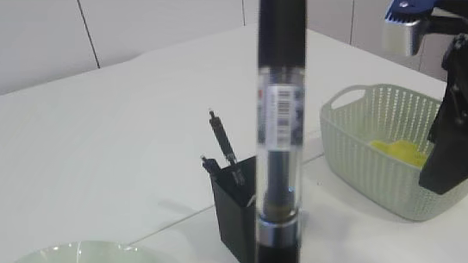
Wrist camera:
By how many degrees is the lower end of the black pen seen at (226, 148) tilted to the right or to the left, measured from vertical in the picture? 24° right
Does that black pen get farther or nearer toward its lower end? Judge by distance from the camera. farther
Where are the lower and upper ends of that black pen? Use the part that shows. (242, 185) and (209, 109)
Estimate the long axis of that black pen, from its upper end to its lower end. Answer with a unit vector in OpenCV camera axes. [0.36, 0.86, 0.36]
